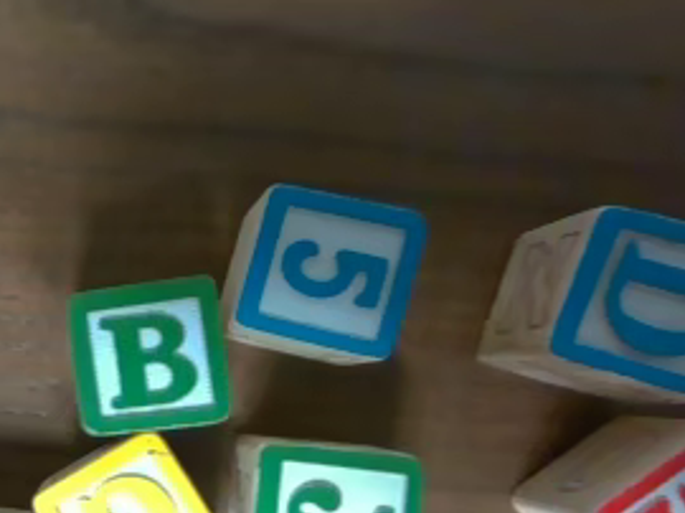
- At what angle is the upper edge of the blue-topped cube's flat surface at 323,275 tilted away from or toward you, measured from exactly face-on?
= Away from me by 8°.
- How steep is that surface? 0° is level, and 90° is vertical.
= 0°.
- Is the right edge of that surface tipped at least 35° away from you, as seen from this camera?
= No.
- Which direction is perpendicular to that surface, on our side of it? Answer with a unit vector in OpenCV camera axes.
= x=0.26, y=-0.16, z=-0.95
